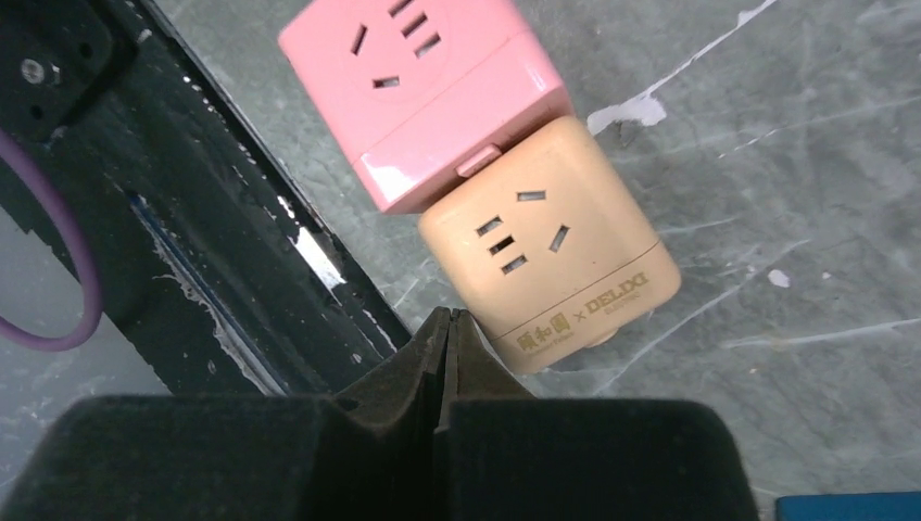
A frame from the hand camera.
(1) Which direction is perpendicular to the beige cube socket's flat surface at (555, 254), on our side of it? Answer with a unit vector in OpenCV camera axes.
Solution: [-0.24, 0.14, -0.96]
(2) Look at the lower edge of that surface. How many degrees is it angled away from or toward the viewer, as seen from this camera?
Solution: 7° away
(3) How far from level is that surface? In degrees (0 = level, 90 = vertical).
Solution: 6°
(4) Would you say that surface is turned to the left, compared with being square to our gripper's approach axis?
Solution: Yes
